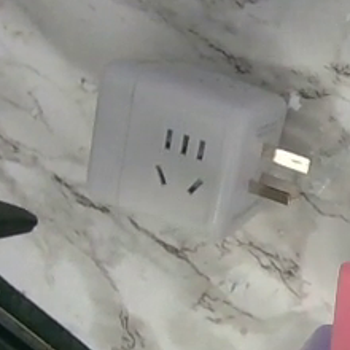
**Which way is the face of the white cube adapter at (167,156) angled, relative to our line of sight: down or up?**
down

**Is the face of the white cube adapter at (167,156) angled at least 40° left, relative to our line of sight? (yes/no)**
no

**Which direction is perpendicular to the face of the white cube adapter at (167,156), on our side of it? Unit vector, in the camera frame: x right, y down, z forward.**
[-0.41, 0.18, -0.89]

